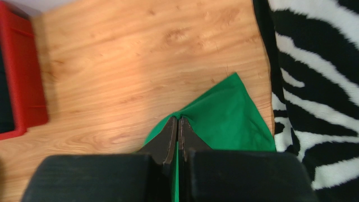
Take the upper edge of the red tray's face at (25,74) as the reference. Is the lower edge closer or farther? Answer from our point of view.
closer
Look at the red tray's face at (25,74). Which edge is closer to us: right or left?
left
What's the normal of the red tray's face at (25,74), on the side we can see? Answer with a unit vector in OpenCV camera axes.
(0.98, -0.20, -0.01)
